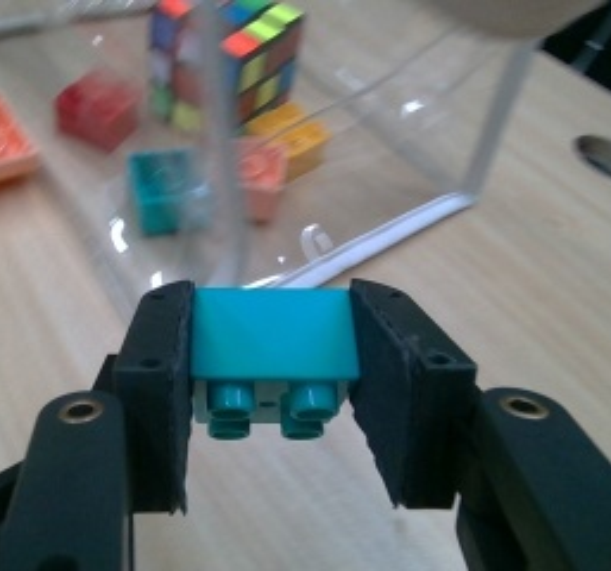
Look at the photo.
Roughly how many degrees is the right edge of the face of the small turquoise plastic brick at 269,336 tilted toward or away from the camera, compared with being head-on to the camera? Away by 6°
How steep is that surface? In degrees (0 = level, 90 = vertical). 12°
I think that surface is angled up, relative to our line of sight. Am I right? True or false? True
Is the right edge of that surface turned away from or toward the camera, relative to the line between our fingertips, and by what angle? Away by 1°
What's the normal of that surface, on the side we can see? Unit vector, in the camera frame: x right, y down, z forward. x=0.16, y=-0.47, z=-0.87
